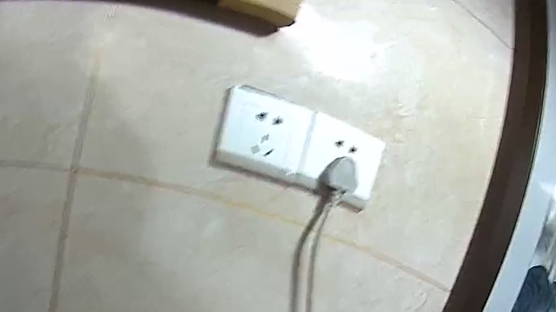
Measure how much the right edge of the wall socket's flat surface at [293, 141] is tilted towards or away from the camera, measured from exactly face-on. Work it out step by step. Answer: Normal (right, down, forward): x=0.29, y=-0.02, z=-0.96
Result: Away from the camera by 19°
